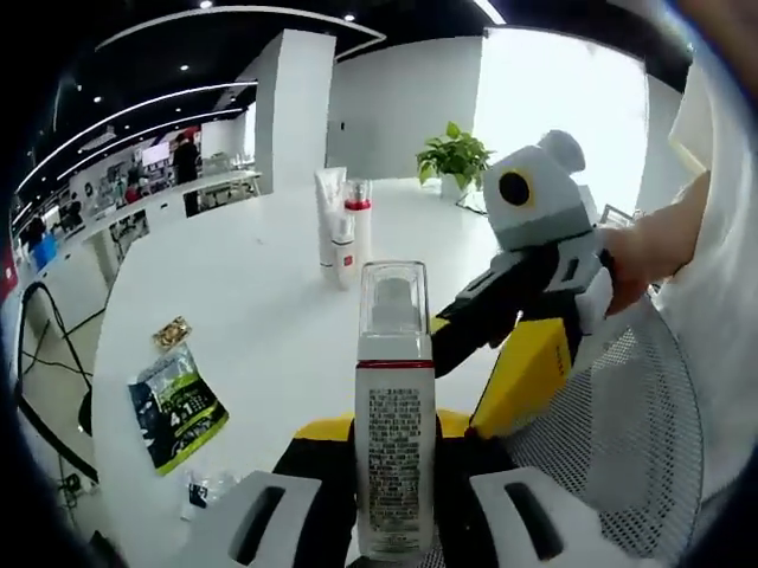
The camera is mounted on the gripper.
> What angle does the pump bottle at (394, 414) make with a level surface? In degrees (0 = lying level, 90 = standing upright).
36 degrees
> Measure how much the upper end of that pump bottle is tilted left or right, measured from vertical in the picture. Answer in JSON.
{"direction": "none", "degrees": 0}
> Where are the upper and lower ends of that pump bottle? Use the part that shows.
(394, 260) and (392, 562)
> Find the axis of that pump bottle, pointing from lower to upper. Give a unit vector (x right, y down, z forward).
[0.02, -0.92, 0.38]
